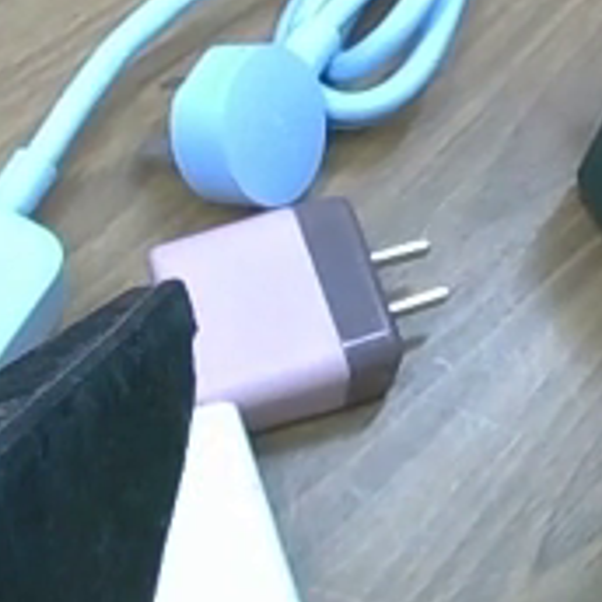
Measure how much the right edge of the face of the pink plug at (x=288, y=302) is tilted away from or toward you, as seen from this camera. 2° away from me
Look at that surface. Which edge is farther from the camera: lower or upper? the upper edge
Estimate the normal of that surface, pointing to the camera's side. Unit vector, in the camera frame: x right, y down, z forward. [0.04, -0.38, -0.93]
